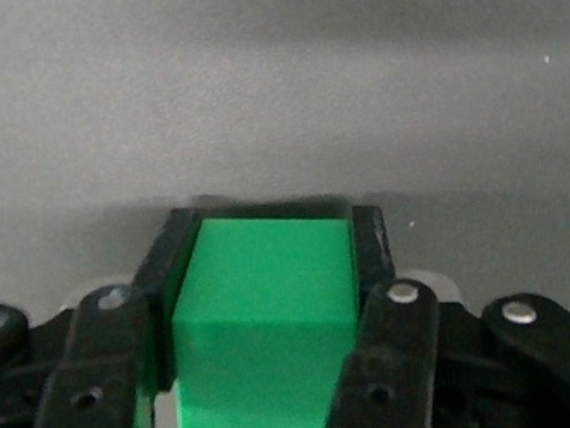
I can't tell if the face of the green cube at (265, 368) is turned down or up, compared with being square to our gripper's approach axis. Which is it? Down
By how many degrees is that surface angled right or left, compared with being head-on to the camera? 3 degrees left
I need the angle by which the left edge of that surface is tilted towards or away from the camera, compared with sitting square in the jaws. 1 degree towards the camera
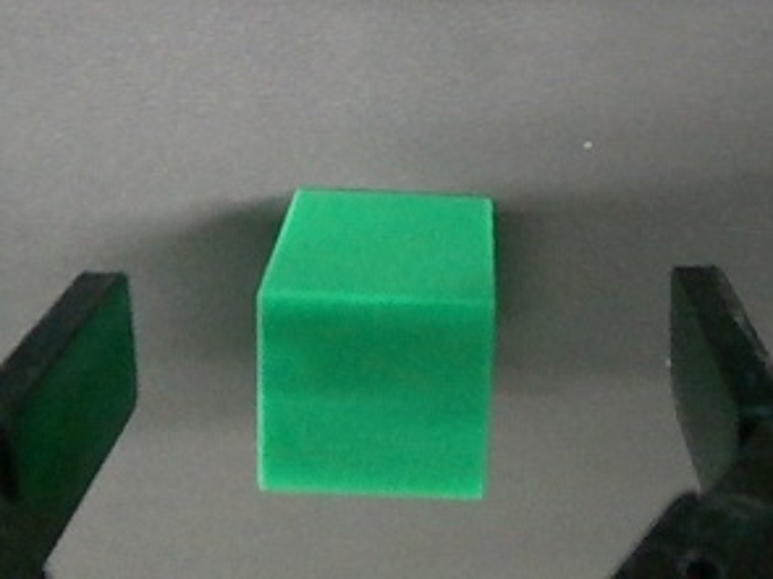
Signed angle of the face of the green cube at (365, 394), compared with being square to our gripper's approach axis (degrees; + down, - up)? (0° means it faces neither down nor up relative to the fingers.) 7
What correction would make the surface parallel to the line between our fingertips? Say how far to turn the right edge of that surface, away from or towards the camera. 0 degrees
